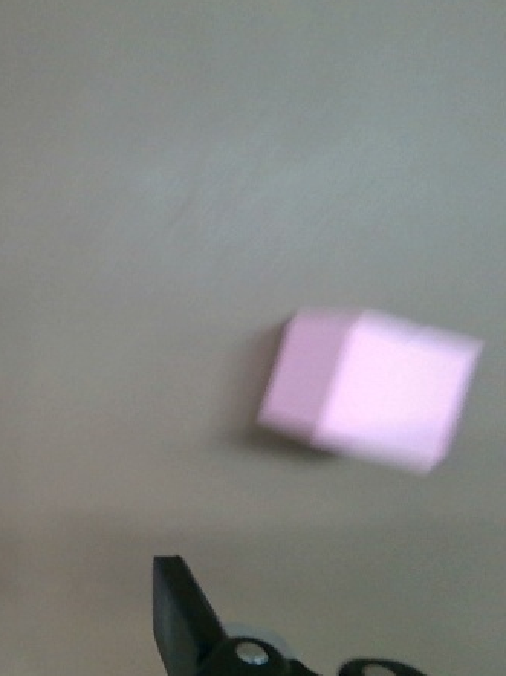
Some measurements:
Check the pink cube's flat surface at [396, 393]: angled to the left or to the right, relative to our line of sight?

Right.

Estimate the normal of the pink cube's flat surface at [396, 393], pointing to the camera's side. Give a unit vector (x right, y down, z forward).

[0.41, 0.02, -0.91]

